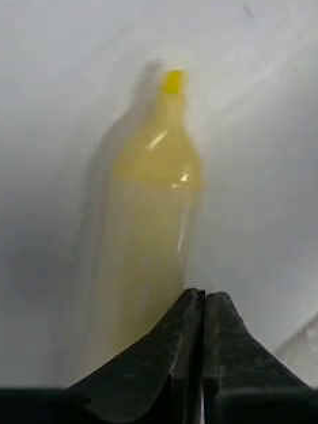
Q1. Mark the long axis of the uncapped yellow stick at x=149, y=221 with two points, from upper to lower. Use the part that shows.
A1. x=178, y=70 and x=120, y=370

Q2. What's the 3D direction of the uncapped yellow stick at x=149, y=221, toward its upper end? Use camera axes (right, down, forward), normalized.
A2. (0.19, -0.94, -0.28)

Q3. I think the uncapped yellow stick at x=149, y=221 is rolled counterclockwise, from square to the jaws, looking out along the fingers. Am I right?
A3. no

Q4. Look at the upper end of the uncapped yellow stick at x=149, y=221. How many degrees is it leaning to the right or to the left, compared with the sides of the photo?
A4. to the right by 11 deg

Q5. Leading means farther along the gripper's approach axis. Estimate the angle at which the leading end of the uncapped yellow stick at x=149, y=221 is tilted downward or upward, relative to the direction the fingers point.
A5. upward by 58 deg

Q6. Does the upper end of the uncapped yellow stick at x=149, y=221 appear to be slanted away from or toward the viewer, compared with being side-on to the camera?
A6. toward the viewer

